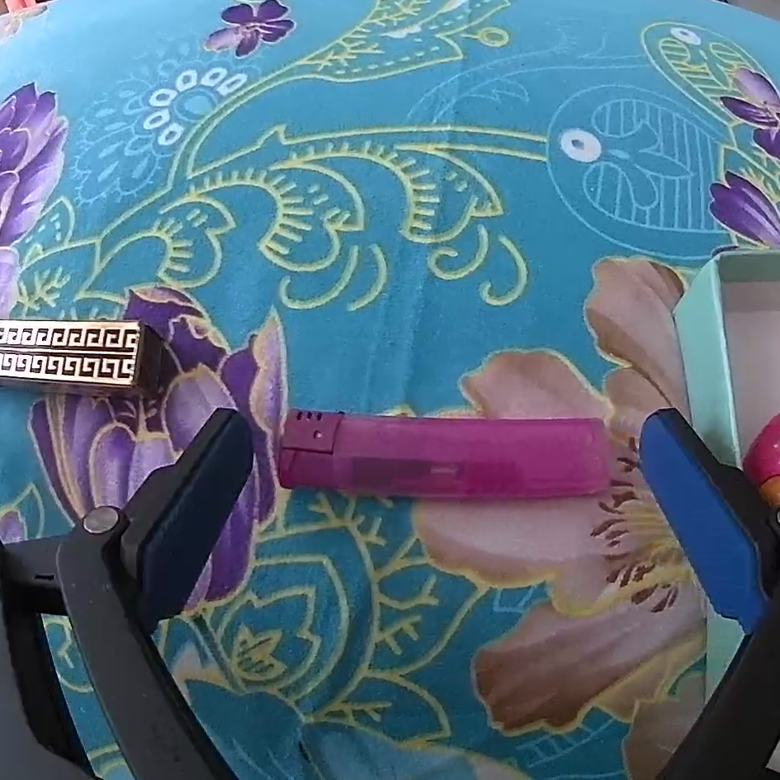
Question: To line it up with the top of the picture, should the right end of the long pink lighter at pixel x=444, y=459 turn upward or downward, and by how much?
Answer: Turn it 2° up

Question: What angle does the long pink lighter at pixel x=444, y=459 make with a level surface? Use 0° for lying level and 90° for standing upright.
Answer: 2°

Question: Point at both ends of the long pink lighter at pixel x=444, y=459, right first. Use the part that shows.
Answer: x=608, y=458 and x=279, y=446

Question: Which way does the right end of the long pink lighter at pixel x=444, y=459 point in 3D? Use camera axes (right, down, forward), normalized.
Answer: x=1.00, y=0.05, z=-0.08

